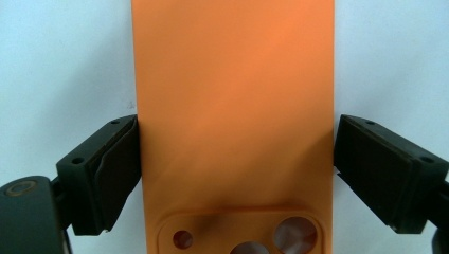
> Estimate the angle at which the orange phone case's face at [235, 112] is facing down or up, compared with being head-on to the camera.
0 degrees
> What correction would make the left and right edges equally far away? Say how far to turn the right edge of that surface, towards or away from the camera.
Turn it towards the camera by 4 degrees
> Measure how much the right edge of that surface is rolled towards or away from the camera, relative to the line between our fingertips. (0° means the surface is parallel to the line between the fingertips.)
Away by 1 degree
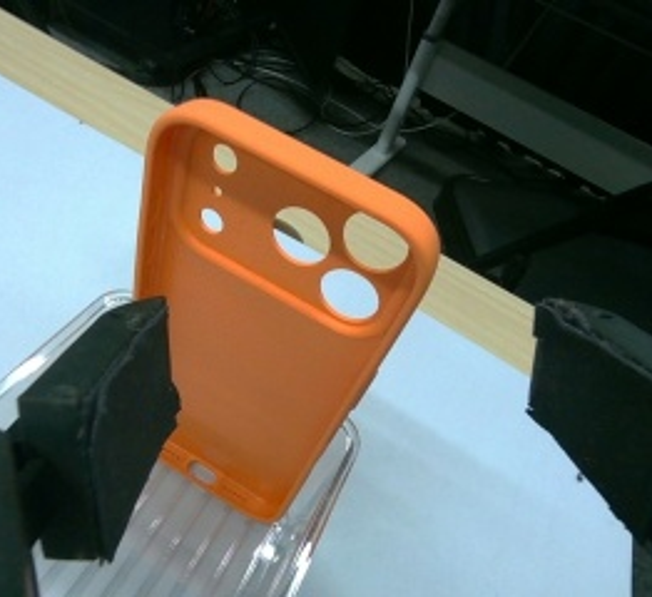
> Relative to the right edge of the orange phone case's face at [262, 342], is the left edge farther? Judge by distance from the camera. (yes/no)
Yes
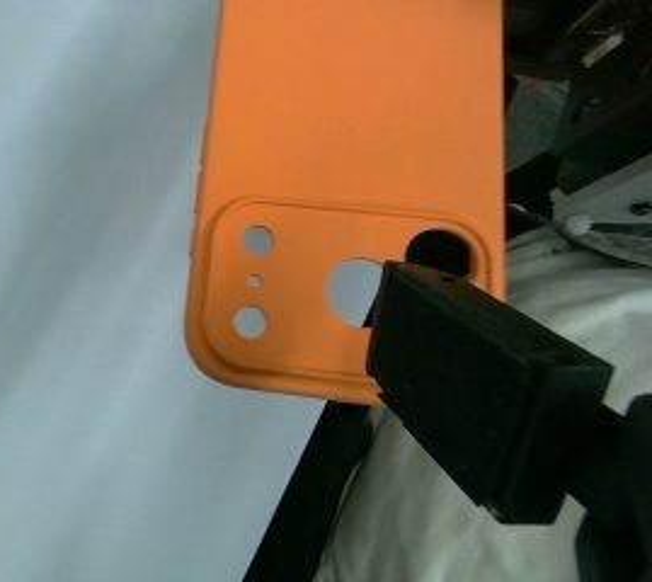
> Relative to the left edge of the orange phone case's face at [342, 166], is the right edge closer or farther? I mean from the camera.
Farther
